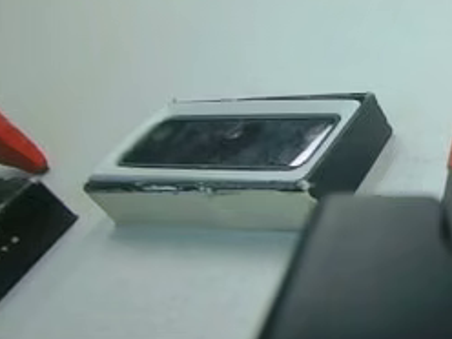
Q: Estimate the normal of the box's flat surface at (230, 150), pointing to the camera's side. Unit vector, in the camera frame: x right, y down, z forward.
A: x=-0.51, y=-0.70, z=-0.51
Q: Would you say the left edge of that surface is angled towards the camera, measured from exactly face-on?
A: nope
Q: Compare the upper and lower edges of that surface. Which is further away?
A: the upper edge
